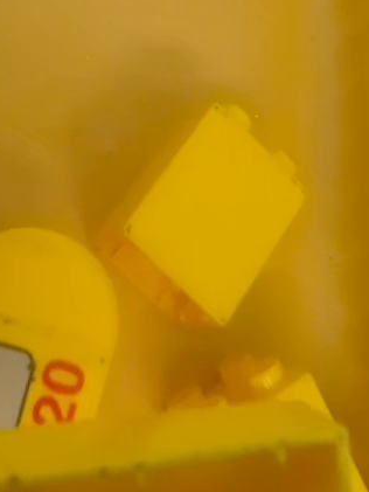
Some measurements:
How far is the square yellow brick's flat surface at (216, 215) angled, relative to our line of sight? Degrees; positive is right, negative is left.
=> 22
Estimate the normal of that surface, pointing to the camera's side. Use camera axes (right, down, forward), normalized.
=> [0.34, -0.05, -0.94]
